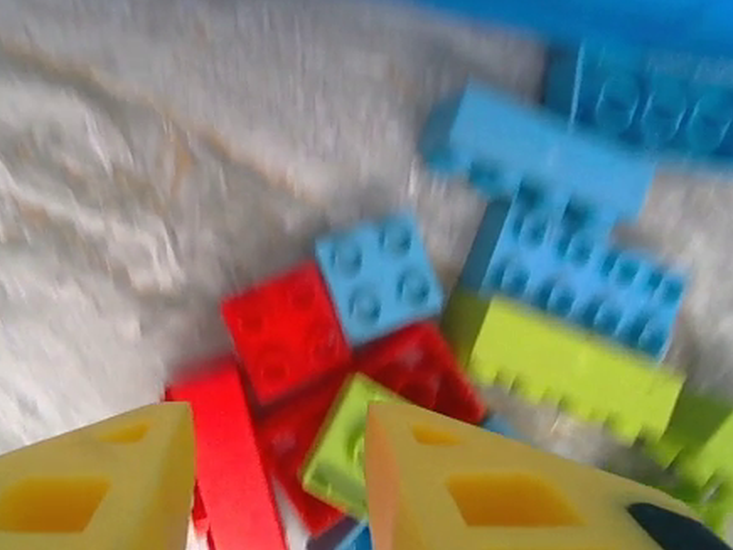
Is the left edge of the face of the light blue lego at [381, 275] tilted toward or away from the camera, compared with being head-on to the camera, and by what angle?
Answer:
14 deg toward
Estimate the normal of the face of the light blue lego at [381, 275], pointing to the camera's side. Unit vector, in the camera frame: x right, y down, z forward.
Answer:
x=0.23, y=0.06, z=-0.97
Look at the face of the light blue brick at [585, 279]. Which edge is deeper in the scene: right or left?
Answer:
right
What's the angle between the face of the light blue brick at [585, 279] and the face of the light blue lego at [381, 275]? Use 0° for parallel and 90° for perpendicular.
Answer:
1 deg
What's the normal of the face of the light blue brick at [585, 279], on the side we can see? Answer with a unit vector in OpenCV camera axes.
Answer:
x=0.23, y=0.07, z=-0.97
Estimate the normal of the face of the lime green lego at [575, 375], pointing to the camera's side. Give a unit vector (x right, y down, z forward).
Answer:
x=0.23, y=0.05, z=-0.97
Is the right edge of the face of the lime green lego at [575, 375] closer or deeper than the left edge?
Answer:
deeper
